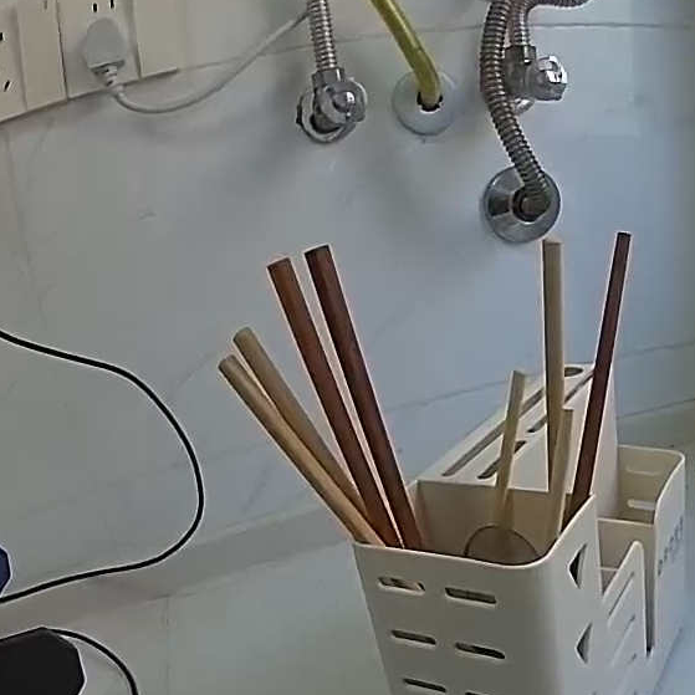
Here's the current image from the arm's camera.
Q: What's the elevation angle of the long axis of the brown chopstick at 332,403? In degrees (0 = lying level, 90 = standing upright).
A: 80°.
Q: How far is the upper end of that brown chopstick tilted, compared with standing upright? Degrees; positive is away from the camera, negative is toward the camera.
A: -3
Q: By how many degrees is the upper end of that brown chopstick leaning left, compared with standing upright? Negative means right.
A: 9
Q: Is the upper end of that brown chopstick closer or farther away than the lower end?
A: Closer.
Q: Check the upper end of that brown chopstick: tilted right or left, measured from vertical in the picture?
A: Left.
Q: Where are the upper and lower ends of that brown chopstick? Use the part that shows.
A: 277,260 and 390,545
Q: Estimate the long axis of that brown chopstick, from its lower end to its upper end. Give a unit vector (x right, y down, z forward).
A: (-0.34, -0.90, -0.27)
